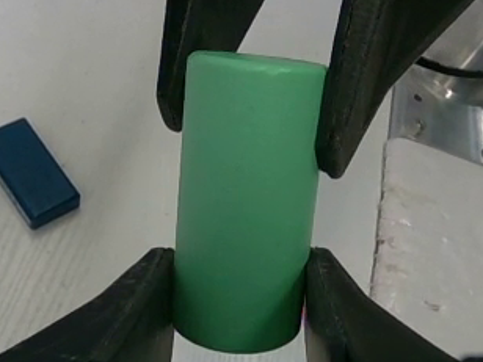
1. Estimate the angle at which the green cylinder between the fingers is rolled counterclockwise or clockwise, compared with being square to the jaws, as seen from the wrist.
6° CW.
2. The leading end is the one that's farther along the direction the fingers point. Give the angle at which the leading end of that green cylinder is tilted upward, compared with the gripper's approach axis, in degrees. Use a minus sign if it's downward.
57
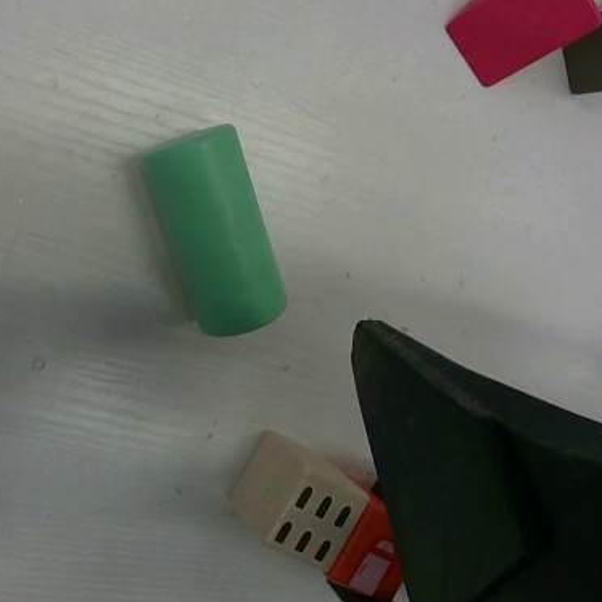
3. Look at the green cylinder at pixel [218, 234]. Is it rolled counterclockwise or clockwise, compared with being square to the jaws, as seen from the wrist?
CCW.
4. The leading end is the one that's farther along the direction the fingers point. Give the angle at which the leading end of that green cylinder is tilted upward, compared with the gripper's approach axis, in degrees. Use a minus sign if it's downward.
55
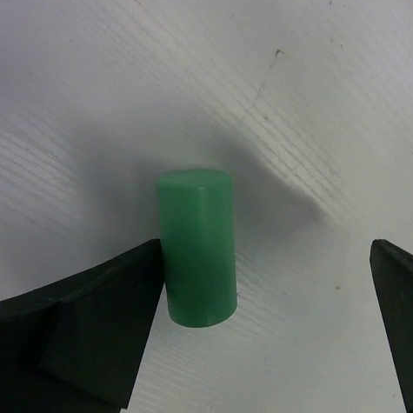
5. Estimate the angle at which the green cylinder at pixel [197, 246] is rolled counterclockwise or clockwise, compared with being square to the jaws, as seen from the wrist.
2° CCW.
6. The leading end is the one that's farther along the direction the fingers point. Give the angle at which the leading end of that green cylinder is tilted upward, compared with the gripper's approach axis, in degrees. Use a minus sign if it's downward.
55
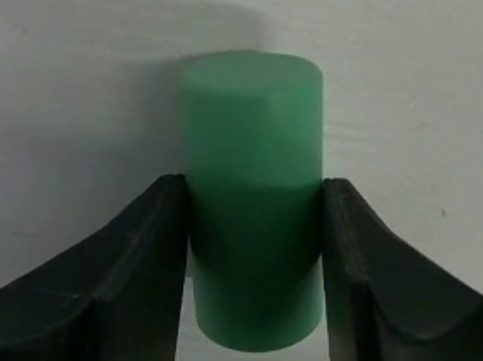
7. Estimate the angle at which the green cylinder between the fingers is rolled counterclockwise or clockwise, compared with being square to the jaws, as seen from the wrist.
2° CCW.
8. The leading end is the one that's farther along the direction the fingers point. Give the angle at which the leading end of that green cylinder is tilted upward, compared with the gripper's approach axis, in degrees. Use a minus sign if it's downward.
62
